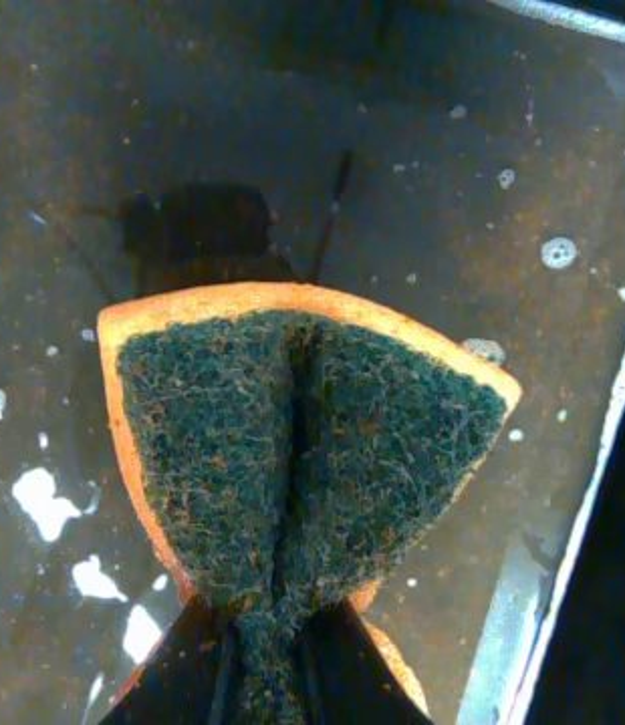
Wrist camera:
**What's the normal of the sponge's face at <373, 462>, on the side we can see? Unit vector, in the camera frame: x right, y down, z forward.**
x=0.14, y=-0.31, z=-0.94

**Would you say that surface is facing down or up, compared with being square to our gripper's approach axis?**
up

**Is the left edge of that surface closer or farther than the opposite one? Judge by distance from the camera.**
closer

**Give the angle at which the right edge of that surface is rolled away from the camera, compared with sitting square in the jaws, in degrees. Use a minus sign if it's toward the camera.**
4

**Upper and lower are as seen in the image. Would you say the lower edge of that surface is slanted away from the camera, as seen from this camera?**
no

